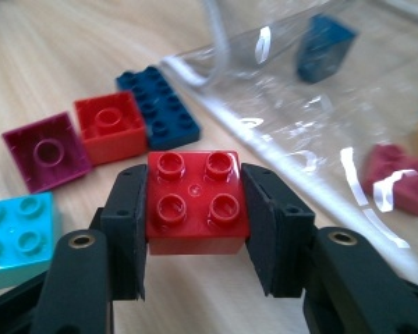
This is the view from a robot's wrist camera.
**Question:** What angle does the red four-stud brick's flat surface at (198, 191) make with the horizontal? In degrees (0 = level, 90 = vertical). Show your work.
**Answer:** Normal (right, down, forward): [0.11, -0.57, -0.81]
Up: [0.13, -0.60, -0.79]
Result: 3°.

